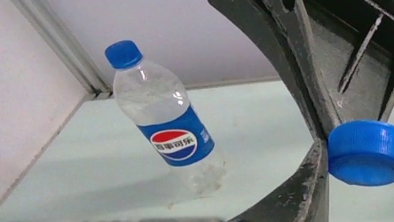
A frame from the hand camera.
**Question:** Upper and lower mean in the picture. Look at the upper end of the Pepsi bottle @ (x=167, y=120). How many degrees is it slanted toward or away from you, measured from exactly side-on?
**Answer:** 32° toward me

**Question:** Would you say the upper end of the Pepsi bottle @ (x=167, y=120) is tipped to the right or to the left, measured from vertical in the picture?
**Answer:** to the left

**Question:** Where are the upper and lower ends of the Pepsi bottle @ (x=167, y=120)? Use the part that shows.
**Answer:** (x=113, y=44) and (x=216, y=189)

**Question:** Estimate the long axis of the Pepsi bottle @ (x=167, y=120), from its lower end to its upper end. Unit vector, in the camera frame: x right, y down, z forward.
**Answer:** (-0.43, -0.74, -0.52)

